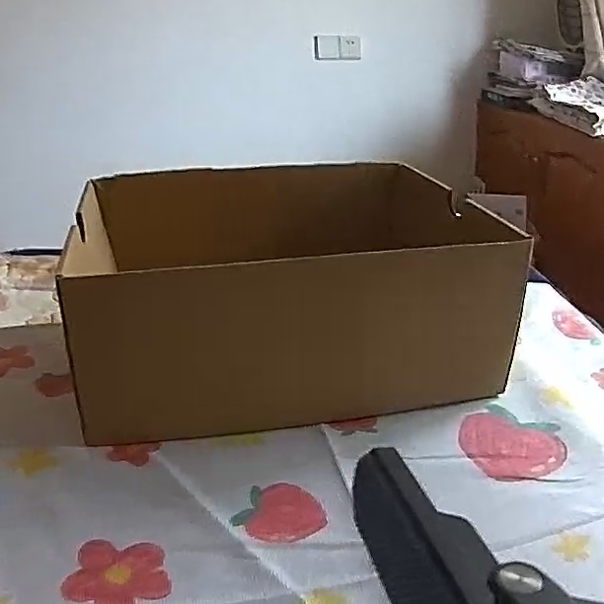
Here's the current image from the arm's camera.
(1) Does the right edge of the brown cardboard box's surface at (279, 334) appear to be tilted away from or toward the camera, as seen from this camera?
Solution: away
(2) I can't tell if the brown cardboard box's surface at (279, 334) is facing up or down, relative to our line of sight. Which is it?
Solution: down
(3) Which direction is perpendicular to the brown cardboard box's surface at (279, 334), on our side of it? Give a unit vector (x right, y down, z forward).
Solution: x=0.25, y=0.46, z=-0.85
